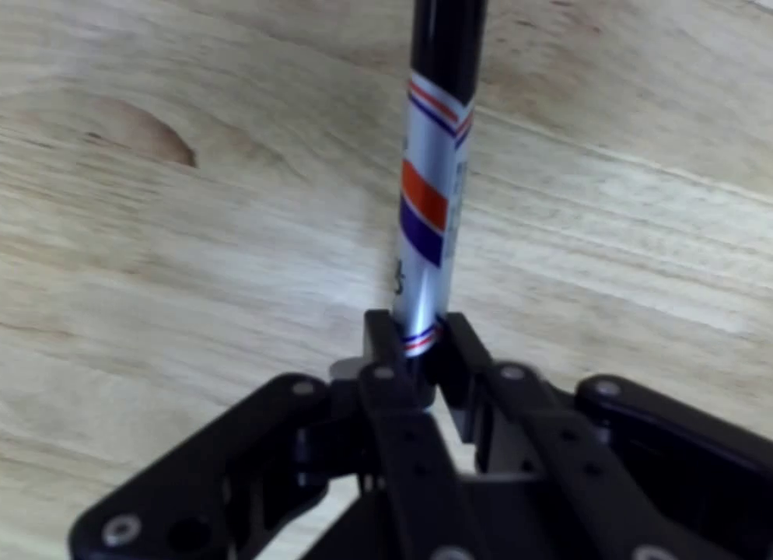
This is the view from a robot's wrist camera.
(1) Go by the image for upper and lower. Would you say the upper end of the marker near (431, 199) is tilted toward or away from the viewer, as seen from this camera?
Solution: Toward
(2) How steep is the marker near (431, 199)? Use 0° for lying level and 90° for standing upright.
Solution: 2°
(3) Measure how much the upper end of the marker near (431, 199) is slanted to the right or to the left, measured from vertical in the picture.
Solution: 6° right
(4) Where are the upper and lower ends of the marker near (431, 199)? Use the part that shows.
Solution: (452, 0) and (413, 378)
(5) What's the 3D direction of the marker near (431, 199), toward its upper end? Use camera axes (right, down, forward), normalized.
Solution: (0.06, -0.89, -0.46)
